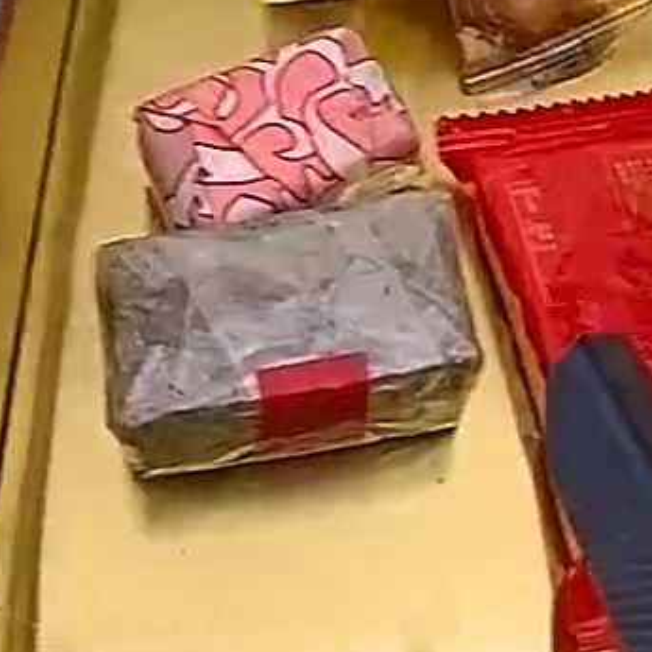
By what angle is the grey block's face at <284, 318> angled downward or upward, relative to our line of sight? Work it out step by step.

Normal (right, down, forward): (0.04, -0.43, -0.90)
Result: 26° upward.

